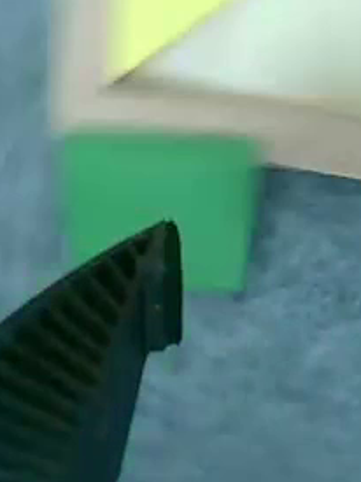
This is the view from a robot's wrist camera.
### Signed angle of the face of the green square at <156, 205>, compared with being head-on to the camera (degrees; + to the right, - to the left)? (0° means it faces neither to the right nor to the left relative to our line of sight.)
-6

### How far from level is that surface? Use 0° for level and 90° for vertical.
3 degrees

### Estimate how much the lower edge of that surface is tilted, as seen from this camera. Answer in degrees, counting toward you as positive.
-23

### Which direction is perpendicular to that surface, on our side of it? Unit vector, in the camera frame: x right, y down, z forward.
(-0.07, 0.43, -0.90)

